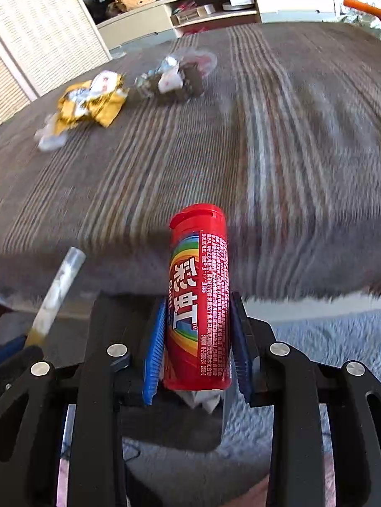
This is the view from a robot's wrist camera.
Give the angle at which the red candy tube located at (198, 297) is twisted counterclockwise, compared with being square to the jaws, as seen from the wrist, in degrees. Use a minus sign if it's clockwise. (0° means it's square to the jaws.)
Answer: -1
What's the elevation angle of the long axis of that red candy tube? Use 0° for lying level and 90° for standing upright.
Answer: 3 degrees
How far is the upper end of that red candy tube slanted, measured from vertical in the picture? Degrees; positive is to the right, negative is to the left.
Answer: 1
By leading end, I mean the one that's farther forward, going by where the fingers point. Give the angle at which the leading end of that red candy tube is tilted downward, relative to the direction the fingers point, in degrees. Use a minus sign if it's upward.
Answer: -47
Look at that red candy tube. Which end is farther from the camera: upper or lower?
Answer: upper
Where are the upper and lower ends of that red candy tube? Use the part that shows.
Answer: (199, 203) and (197, 391)
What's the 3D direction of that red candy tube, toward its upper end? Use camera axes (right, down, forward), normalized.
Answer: x=0.02, y=-0.91, z=0.42
